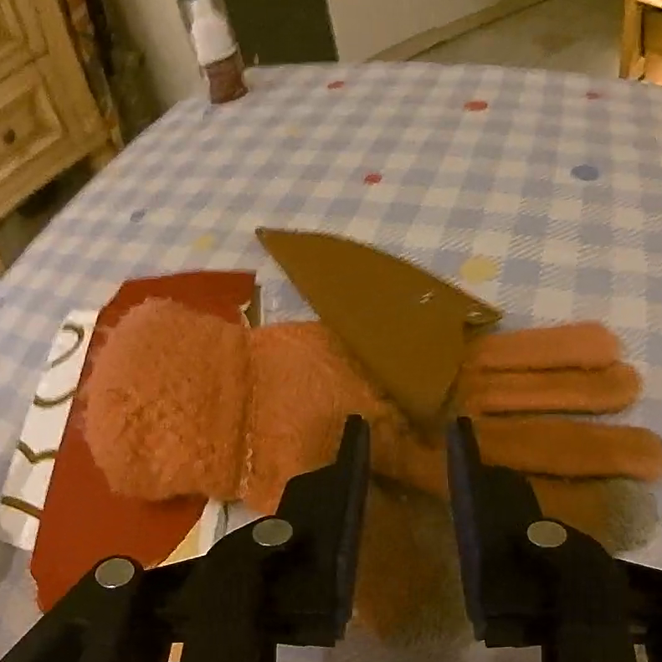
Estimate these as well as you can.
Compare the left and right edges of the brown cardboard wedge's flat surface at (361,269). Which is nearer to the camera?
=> the right edge
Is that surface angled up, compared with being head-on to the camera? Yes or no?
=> yes
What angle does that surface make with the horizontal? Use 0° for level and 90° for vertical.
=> 10 degrees
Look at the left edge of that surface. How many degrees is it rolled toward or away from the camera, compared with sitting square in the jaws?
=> away from the camera by 5 degrees
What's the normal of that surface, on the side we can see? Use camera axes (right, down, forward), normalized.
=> x=-0.17, y=-0.76, z=-0.63
